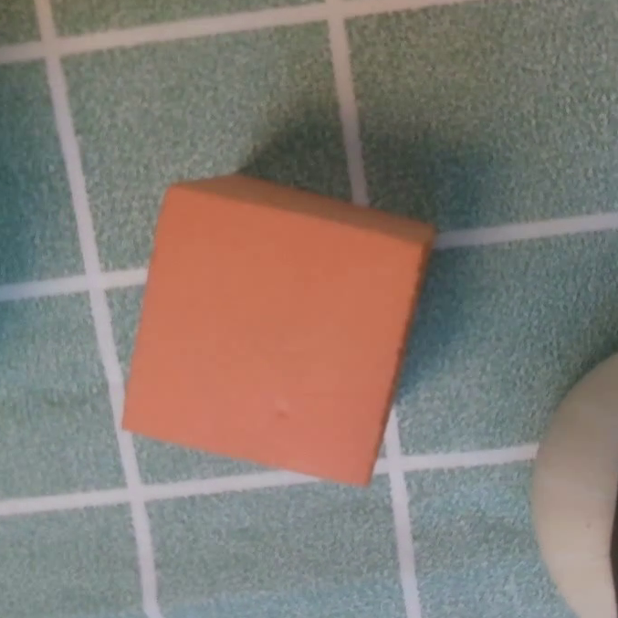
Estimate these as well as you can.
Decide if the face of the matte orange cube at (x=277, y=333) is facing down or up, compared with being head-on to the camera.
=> down
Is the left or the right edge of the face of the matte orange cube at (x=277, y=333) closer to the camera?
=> right
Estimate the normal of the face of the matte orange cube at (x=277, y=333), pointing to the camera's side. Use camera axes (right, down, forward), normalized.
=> (-0.16, 0.21, -0.96)
